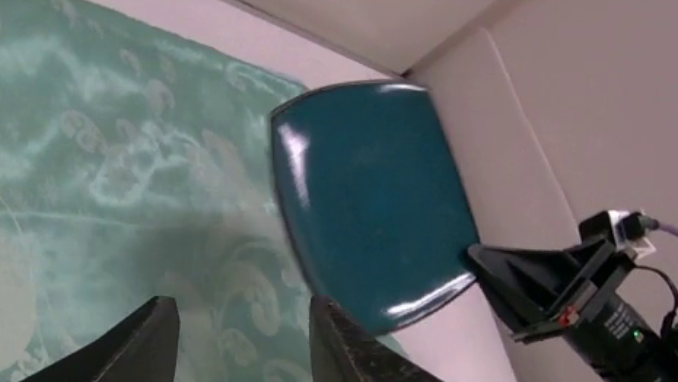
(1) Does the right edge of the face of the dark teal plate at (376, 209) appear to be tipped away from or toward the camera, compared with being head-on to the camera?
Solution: away from the camera
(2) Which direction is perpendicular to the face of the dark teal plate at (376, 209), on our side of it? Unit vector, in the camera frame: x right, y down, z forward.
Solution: x=0.55, y=-0.24, z=-0.80
